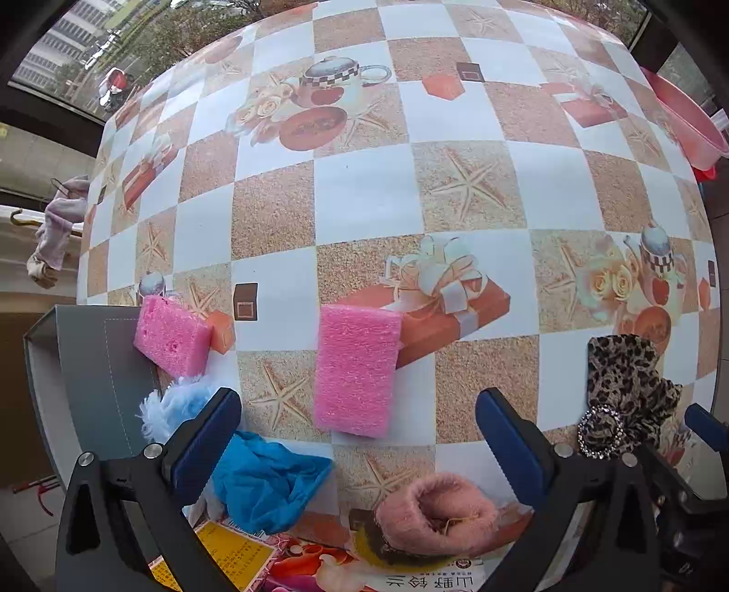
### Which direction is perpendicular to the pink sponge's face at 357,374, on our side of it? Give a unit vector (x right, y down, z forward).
(-0.16, -0.07, -0.99)

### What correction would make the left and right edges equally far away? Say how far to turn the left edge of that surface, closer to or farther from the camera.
turn it closer to the camera by 11°

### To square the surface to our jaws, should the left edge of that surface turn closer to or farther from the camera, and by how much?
turn it closer to the camera by 11°

